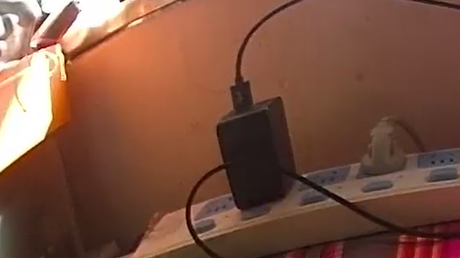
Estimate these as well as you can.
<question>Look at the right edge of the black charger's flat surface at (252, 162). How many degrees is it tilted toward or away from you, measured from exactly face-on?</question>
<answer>toward me by 9°</answer>
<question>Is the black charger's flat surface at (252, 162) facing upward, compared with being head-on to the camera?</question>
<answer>no</answer>
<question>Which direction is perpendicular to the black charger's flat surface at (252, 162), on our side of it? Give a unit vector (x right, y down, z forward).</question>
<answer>x=-0.20, y=0.23, z=-0.95</answer>
